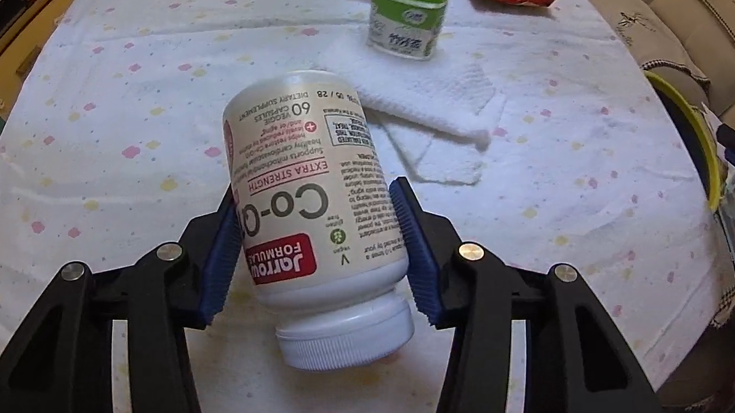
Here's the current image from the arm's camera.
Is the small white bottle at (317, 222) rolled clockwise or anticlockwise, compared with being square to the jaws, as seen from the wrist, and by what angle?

anticlockwise by 16 degrees

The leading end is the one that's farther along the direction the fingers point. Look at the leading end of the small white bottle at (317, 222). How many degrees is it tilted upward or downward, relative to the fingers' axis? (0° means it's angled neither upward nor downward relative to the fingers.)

up by 48 degrees

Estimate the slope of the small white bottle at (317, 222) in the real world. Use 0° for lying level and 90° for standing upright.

12 degrees

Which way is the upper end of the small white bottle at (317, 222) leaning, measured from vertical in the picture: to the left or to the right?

left

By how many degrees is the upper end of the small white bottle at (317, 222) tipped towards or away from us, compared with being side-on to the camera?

away by 8 degrees

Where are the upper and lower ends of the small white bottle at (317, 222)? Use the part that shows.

(285, 73) and (351, 367)

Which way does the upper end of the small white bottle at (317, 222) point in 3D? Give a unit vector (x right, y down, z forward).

[-0.25, -0.96, 0.12]

